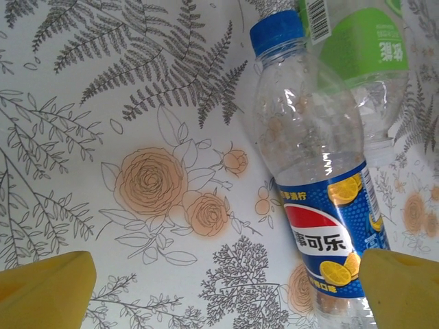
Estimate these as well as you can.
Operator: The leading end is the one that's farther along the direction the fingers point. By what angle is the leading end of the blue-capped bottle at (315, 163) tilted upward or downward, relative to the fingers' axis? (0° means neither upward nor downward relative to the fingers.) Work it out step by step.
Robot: Ends: upper (276, 13); lower (356, 328)
Axis, lower to upper (right, down, forward): [-0.26, -0.96, -0.04]
Fingers: [0.01, -0.43, 0.90]
Result: Up by 67°.
